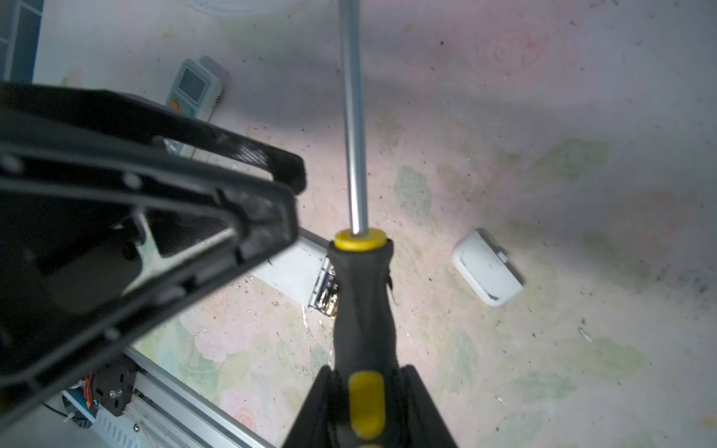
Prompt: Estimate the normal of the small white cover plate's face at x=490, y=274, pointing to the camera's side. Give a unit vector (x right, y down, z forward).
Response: [-0.31, -0.03, -0.95]

